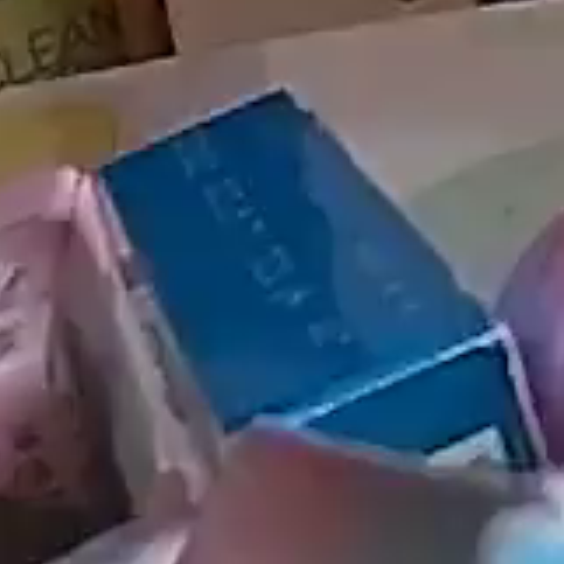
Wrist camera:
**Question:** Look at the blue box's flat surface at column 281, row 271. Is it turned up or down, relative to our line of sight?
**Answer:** Up

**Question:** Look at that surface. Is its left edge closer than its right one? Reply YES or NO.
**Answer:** NO

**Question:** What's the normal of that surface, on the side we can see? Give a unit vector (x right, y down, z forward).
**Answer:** [-0.32, -0.89, -0.32]

